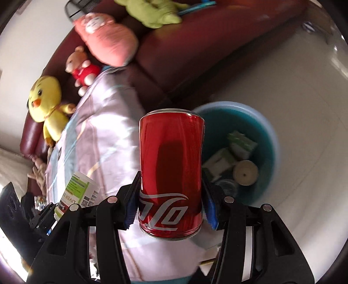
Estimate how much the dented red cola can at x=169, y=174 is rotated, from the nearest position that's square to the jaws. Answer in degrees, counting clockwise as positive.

1

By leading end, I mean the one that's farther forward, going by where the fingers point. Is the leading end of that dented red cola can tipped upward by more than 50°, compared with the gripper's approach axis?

yes

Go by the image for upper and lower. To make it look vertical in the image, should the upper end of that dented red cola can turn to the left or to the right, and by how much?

turn it 1° to the left

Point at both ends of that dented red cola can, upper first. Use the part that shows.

x=170, y=108 and x=168, y=240

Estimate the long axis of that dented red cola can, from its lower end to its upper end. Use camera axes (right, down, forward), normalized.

[0.01, -0.99, 0.14]

